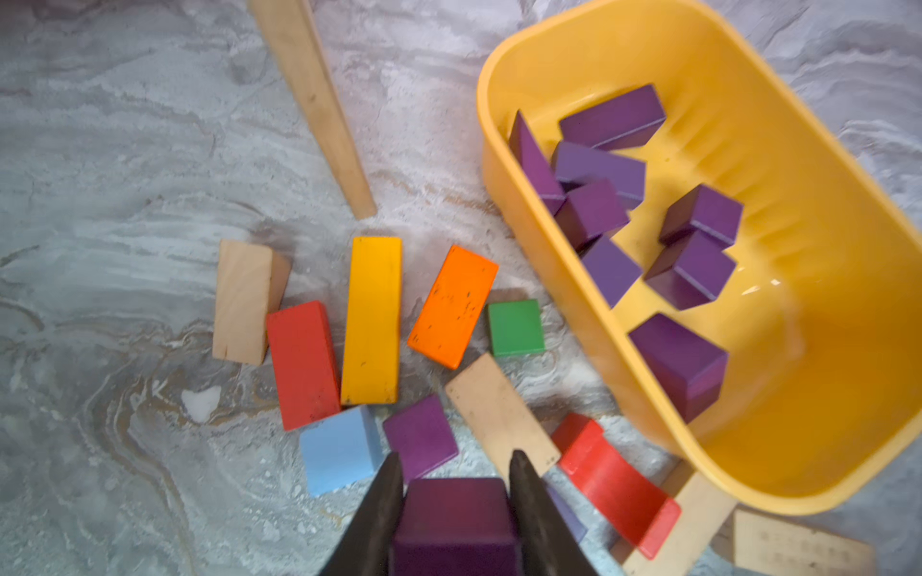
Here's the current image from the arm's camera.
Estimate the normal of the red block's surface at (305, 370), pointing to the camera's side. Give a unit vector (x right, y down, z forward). x=0.07, y=-0.24, z=-0.97
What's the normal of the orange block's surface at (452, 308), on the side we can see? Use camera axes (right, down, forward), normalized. x=0.08, y=-0.25, z=-0.97
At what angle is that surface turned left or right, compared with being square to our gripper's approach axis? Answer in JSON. {"direction": "right", "degrees": 5}
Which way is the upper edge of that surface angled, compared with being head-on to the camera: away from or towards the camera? Away.
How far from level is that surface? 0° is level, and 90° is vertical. 1°.
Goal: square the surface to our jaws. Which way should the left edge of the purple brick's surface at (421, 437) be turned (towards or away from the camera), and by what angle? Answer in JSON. {"turn": "away", "degrees": 4}
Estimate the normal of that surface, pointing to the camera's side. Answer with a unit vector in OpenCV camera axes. x=0.07, y=-0.23, z=-0.97
